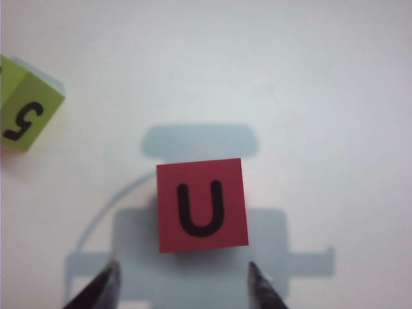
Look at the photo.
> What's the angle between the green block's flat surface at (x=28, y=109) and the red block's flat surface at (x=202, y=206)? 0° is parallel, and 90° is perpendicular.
85 degrees.
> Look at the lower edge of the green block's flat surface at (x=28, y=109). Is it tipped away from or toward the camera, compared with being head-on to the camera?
Away.
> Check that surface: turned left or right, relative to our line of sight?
Right.
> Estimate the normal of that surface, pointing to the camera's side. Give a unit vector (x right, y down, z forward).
[0.85, 0.48, -0.19]
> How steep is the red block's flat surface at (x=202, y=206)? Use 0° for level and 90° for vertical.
1 degree.
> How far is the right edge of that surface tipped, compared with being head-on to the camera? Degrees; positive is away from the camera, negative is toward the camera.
-1
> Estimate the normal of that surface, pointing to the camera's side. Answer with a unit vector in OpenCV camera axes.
[0.00, -0.19, -0.98]
